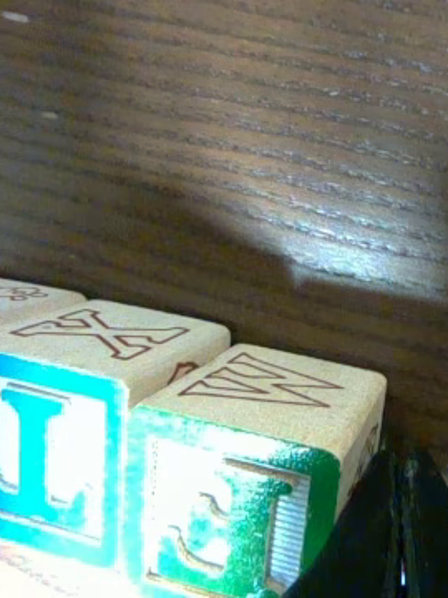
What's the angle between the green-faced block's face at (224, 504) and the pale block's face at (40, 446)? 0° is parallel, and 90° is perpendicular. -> 2 degrees
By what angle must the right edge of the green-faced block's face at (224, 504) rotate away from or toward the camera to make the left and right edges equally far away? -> turn it away from the camera by 27 degrees
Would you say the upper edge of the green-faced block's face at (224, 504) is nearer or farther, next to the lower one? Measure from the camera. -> nearer
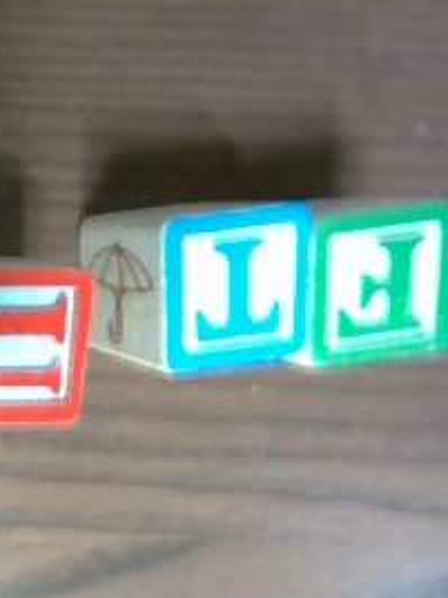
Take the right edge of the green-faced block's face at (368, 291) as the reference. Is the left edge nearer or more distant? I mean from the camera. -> nearer
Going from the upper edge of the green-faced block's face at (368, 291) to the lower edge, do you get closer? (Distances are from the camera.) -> nope
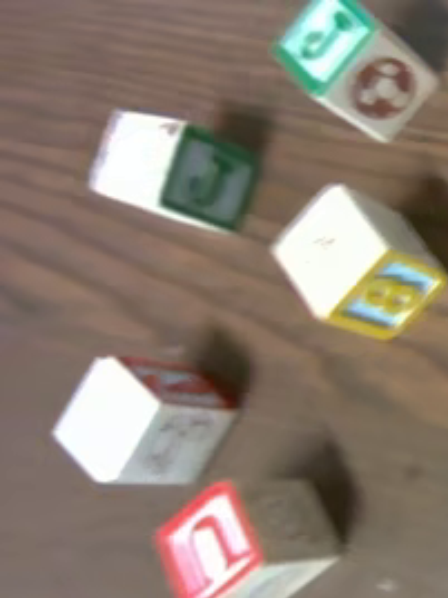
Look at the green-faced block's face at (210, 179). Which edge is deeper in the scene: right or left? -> right
